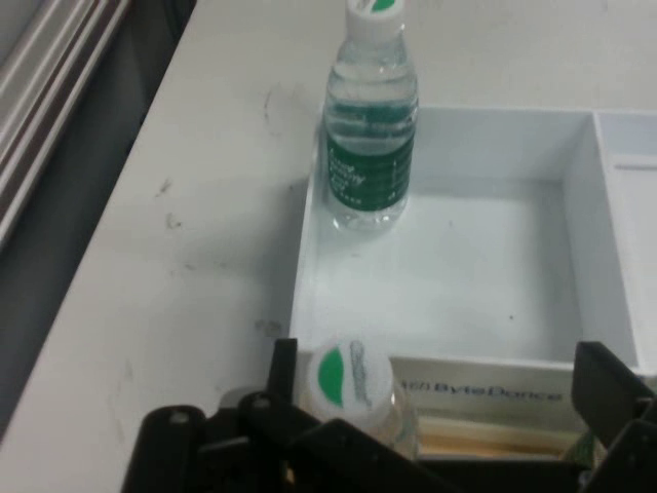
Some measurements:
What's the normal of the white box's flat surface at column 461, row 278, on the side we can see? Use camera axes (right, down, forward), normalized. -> [-0.04, -0.53, -0.85]
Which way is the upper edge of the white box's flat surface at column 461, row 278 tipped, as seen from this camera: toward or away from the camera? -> away from the camera
